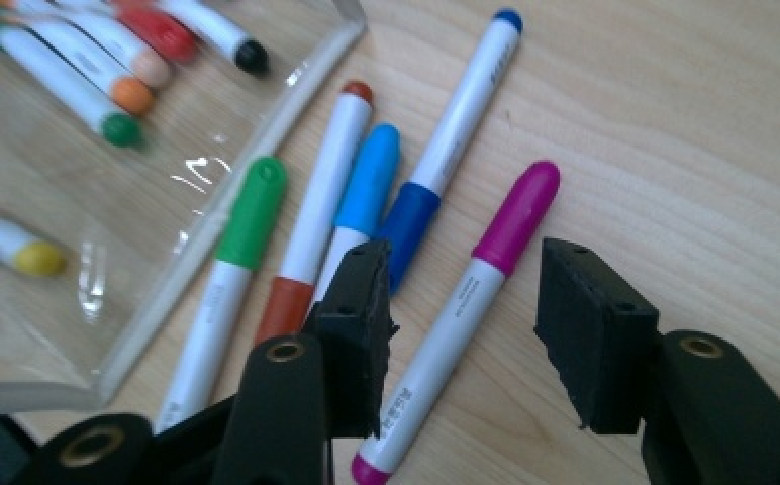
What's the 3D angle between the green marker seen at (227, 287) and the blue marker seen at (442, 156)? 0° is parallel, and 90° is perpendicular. 10 degrees
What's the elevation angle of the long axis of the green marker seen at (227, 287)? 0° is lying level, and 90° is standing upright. 0 degrees
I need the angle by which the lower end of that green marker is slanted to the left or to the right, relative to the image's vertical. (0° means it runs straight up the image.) To the left by 20 degrees
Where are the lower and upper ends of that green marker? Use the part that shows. (174, 433) and (274, 159)
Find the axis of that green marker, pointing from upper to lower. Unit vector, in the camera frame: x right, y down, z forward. [-0.28, 0.94, -0.17]
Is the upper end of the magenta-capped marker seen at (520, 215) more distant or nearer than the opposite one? More distant
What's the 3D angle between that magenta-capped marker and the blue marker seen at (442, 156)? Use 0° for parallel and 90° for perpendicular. 8 degrees
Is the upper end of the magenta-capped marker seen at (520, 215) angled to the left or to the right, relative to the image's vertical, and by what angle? To the right by 32 degrees
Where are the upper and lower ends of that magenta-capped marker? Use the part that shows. (553, 163) and (489, 265)
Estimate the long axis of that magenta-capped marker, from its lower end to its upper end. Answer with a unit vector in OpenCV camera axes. [0.55, -0.83, 0.07]
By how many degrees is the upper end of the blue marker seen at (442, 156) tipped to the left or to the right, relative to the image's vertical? To the right by 27 degrees
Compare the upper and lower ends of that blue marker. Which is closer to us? The lower end
